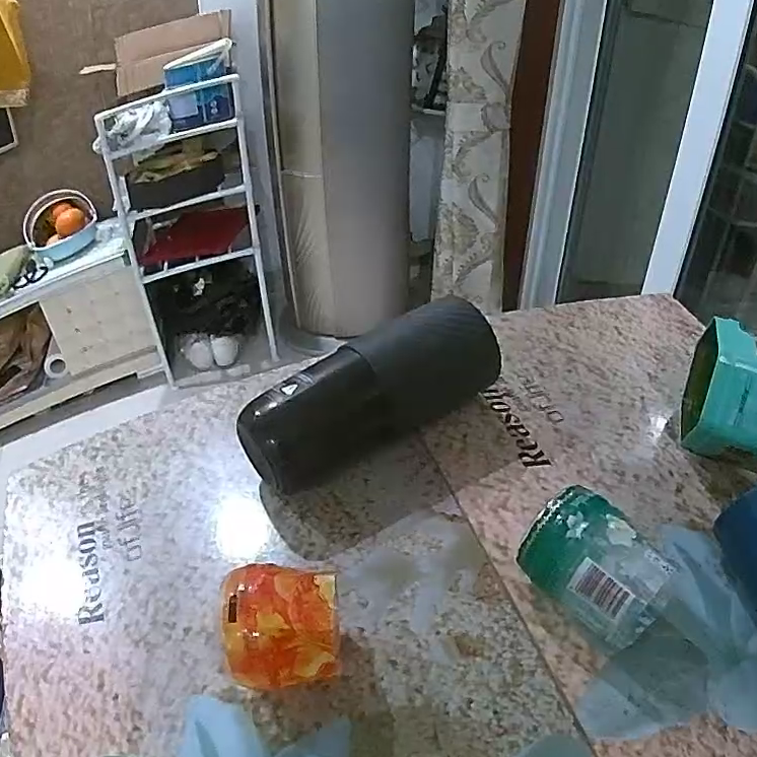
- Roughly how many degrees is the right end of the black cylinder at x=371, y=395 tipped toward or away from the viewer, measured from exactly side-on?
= 20° away from the viewer
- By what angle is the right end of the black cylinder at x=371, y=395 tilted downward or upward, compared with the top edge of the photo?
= 31° upward
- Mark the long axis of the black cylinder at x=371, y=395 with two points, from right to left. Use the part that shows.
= x=490, y=328 and x=255, y=469
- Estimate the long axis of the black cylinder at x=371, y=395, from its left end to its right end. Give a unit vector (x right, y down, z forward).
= [0.81, -0.48, 0.35]
